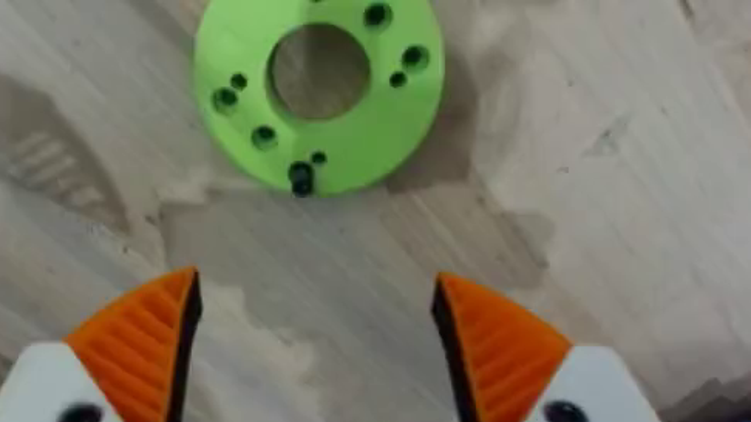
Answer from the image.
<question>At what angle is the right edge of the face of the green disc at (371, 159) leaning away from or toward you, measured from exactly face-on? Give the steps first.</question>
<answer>Normal (right, down, forward): x=0.07, y=0.43, z=-0.90
Result: Away by 4 deg</answer>
